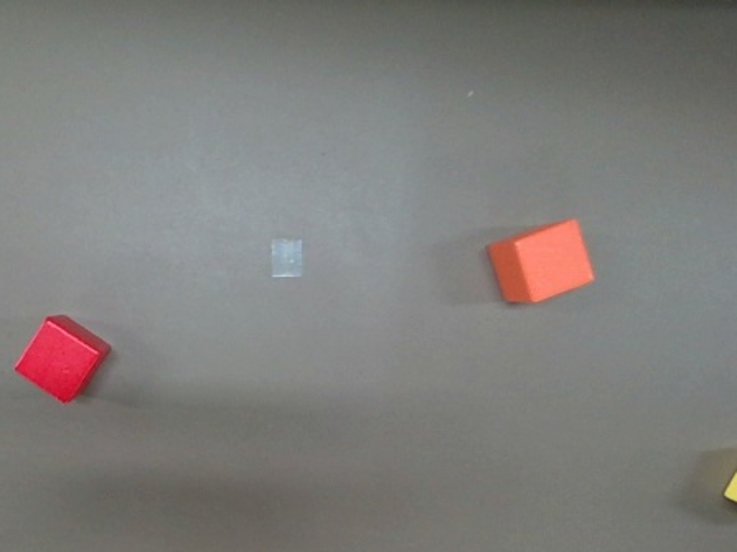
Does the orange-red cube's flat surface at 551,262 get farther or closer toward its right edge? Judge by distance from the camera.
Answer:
farther
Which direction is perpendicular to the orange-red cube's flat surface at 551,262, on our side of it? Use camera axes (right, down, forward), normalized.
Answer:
[0.20, -0.02, -0.98]
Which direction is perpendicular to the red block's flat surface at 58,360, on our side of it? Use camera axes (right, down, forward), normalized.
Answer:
[0.20, -0.04, -0.98]
